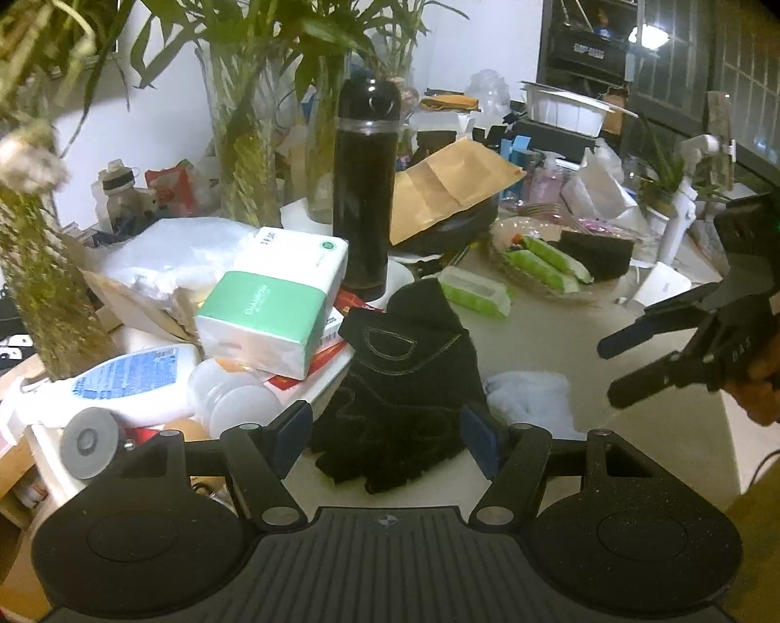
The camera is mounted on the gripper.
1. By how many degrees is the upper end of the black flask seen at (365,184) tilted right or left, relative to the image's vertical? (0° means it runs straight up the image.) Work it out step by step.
Ends: upper (367,69); lower (365,301)
Result: 0°
